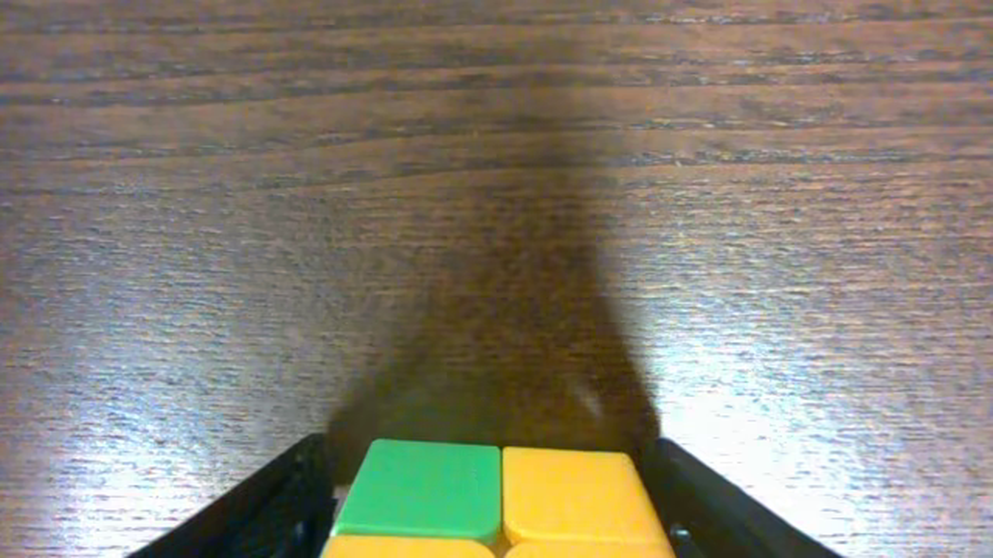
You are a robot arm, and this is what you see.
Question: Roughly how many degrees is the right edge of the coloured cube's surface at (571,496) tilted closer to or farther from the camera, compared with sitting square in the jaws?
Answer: Farther from the camera by 5°

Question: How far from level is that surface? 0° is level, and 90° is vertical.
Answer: 87°

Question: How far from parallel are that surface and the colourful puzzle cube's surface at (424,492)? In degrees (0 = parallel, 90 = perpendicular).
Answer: 2°

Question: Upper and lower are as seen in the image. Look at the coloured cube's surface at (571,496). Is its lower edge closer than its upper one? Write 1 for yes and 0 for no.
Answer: 1

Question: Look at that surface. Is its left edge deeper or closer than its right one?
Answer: Closer

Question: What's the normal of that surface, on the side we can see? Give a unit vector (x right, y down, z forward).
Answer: (0.09, -0.98, -0.18)

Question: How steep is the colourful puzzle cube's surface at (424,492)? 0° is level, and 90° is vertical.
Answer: 87°

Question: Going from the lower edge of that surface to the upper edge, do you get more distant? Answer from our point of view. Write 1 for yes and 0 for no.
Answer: 1

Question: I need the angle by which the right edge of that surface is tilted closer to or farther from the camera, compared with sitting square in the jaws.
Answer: Farther from the camera by 3°

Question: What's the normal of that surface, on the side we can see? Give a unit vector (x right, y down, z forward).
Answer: (0.05, -0.98, -0.19)

